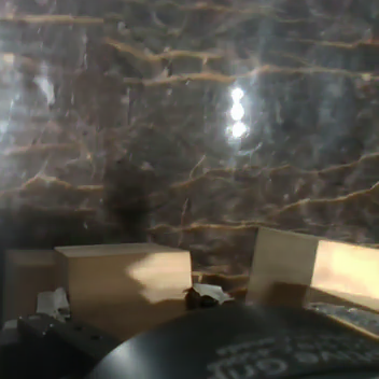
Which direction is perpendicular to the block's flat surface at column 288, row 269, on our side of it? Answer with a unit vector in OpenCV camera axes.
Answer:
[-0.87, -0.21, -0.45]
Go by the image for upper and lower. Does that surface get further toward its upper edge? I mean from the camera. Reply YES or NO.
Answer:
YES
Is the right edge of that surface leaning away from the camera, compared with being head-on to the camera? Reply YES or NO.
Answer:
NO
